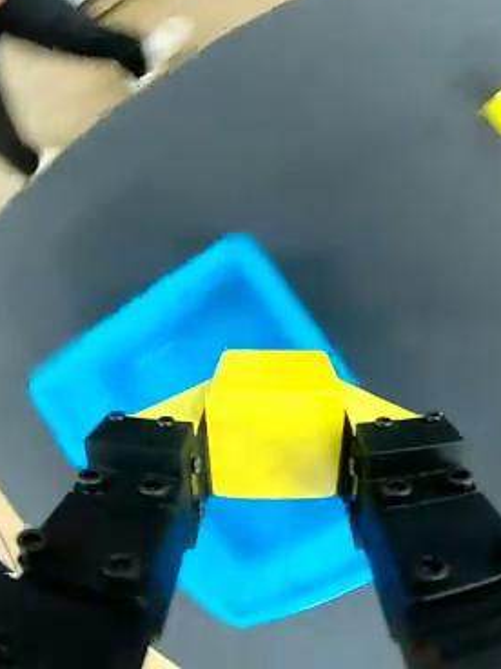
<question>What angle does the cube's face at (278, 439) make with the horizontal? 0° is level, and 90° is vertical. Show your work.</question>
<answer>Normal (right, down, forward): (-0.06, 0.24, -0.97)
Up: (-0.09, 0.09, -0.99)
Result: 8°.</answer>
